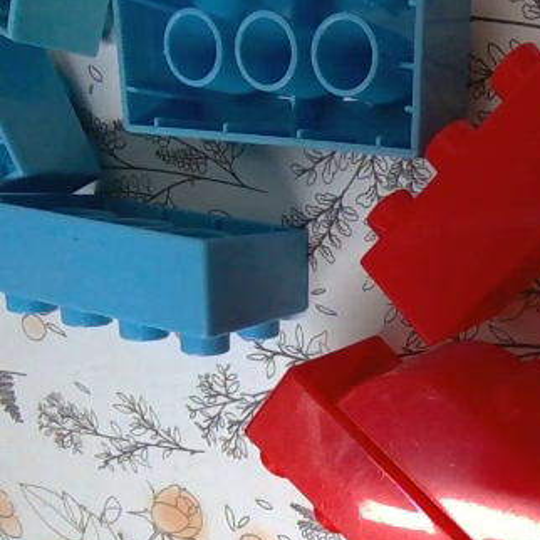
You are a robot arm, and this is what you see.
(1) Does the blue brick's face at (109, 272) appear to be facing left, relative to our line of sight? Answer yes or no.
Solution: Yes.
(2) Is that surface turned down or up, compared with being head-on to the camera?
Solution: Down.
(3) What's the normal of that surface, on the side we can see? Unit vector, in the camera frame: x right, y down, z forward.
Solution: (-0.62, 0.13, -0.77)
